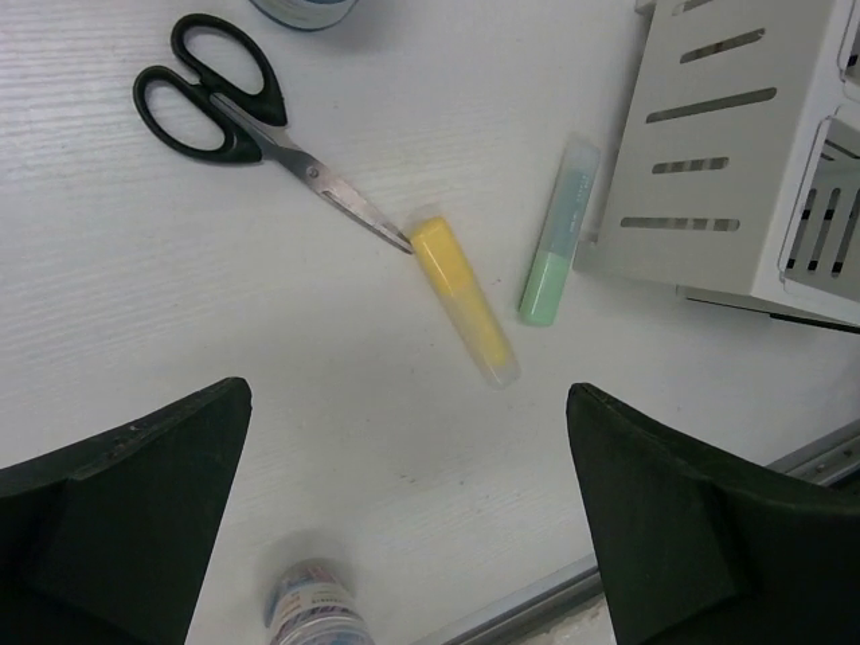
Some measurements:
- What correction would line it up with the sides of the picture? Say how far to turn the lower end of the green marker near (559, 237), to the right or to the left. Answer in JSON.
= {"turn": "right", "degrees": 16}
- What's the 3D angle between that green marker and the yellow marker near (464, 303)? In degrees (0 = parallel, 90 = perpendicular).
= 49 deg
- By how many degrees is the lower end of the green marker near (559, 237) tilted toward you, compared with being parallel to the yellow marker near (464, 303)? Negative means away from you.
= 34
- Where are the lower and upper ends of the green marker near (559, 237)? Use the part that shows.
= (534, 326) and (586, 141)
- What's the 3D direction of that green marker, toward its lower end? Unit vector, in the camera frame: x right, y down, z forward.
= (-0.26, 0.96, 0.02)
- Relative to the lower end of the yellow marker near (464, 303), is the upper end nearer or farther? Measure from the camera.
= nearer
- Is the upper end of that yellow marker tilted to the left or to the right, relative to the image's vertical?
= left
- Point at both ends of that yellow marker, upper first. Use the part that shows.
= (421, 221) and (506, 384)
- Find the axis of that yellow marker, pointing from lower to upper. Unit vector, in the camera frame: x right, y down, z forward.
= (-0.44, -0.79, -0.43)
